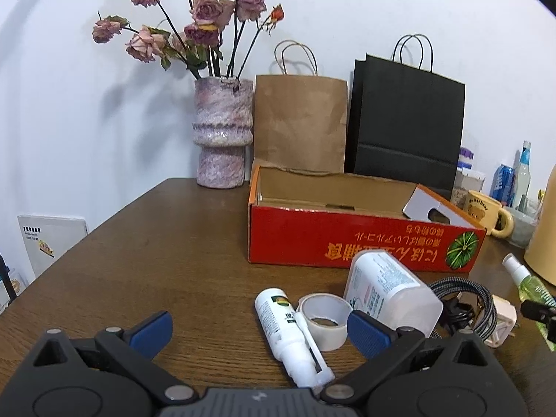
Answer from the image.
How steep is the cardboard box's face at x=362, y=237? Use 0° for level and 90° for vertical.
88°
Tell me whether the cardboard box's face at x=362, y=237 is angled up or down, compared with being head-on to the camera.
down
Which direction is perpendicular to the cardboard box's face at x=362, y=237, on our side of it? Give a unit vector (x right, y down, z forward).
[0.03, 0.38, -0.92]
